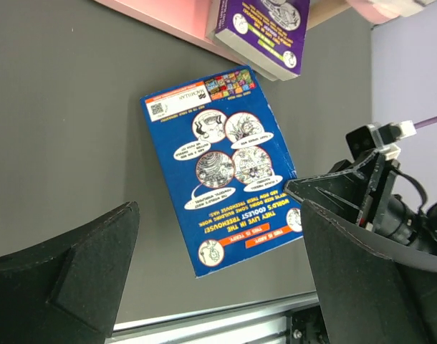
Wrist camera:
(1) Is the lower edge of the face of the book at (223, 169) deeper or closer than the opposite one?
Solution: closer
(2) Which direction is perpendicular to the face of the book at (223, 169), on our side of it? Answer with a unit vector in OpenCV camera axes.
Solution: (0.06, -0.28, -0.96)
